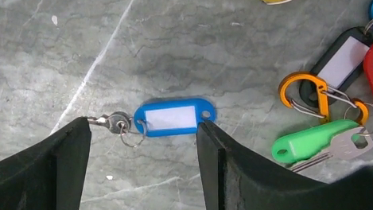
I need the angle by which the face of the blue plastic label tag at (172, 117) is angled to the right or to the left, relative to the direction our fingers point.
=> 6 deg left
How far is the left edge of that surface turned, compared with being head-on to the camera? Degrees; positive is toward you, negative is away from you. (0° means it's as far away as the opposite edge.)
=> -2
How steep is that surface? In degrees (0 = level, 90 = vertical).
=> 4 deg
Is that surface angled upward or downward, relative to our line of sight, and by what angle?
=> 24 deg down
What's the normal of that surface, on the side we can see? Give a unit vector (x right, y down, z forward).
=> (0.00, 0.37, -0.93)
